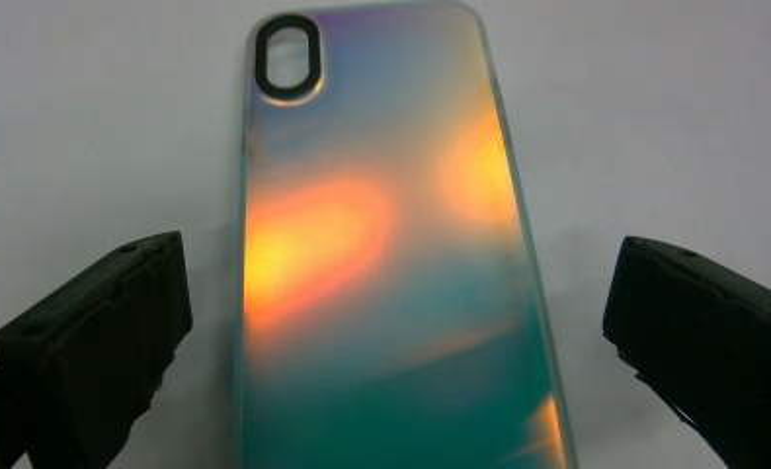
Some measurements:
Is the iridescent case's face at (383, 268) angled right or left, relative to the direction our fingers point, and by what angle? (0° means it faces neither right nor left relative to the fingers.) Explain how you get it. Normal (right, down, forward): (0.07, -0.32, -0.94)
Fingers: (-0.06, -0.30, 0.95)
Result: 0 deg
